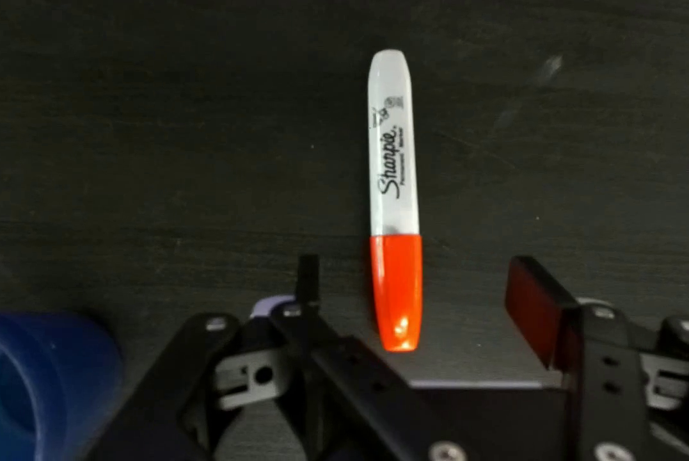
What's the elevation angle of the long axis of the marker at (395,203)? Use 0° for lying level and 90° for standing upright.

3 degrees

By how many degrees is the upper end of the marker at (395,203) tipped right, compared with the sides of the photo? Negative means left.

-2

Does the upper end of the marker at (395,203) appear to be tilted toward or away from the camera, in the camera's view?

Away from the camera

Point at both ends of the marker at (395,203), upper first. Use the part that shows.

(389,49) and (400,351)

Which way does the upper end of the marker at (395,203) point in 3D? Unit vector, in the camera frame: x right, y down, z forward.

x=-0.02, y=-0.99, z=0.13

